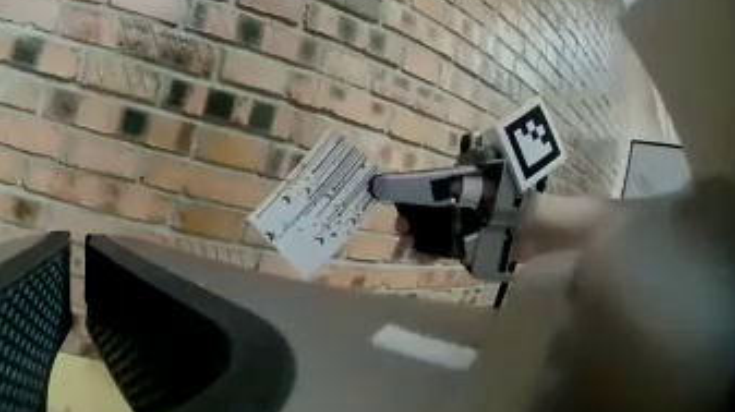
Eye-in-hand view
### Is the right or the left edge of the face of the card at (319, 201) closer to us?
Left

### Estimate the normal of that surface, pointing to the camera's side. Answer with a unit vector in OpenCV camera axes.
(0.37, 0.19, -0.91)

